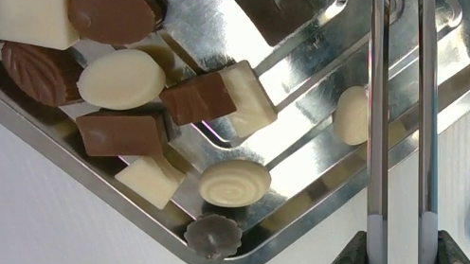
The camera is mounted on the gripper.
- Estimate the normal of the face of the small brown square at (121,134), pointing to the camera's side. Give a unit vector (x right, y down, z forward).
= (-0.21, 0.33, -0.92)
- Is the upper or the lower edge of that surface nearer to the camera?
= Upper.
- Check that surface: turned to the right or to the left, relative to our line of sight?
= Left.
